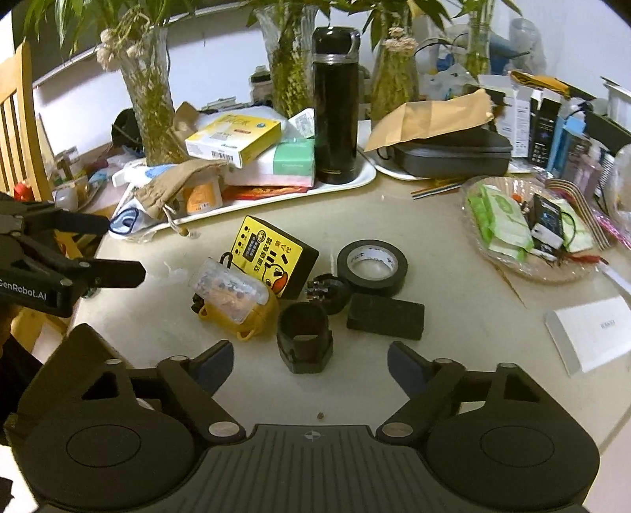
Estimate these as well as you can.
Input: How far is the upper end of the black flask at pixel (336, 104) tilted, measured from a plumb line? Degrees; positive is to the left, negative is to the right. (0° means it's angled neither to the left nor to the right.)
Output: -2
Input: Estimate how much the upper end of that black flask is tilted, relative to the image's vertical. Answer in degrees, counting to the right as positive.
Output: 1
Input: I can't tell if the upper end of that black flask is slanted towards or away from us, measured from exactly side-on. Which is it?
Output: towards
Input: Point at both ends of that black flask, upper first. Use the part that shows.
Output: (336, 26) and (334, 184)
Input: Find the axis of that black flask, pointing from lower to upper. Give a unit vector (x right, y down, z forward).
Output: x=-0.01, y=-0.75, z=-0.66
